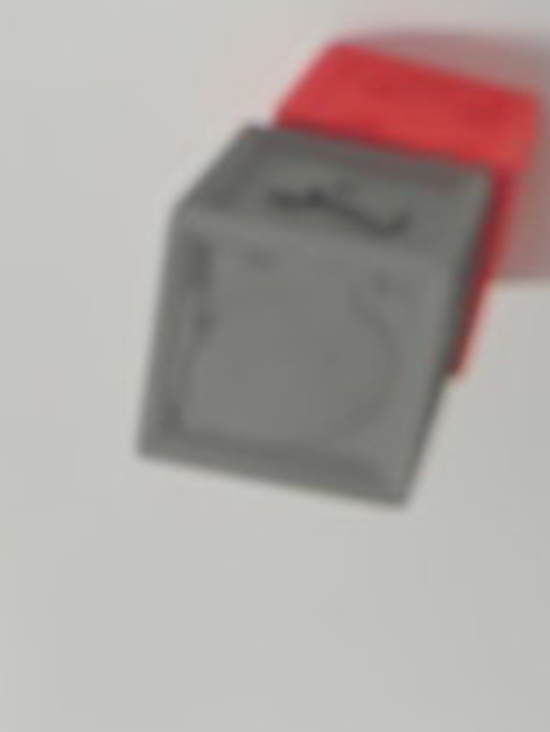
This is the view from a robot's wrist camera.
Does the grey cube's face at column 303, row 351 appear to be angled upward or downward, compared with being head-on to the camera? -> down
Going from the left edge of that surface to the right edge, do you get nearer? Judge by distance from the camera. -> yes
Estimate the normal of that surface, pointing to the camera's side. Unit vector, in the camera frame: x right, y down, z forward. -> x=-0.19, y=0.37, z=-0.91
